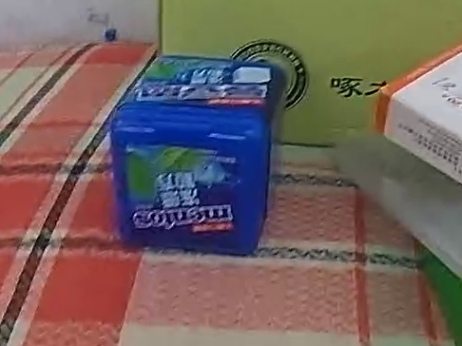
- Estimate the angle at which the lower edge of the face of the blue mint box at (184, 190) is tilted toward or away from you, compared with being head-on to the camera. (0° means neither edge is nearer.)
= 33 deg away from me
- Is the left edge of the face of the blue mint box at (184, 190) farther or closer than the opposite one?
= Farther
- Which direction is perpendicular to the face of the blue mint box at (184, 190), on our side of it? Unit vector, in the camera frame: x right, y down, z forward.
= x=-0.19, y=0.51, z=-0.84
